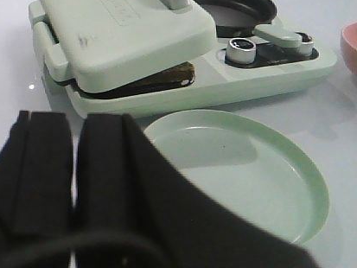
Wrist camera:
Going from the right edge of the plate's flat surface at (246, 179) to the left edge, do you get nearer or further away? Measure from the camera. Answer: nearer
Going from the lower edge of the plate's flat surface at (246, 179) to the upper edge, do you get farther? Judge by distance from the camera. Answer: yes
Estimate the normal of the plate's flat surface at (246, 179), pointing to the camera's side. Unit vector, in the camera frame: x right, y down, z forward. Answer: (0.13, -0.75, -0.65)
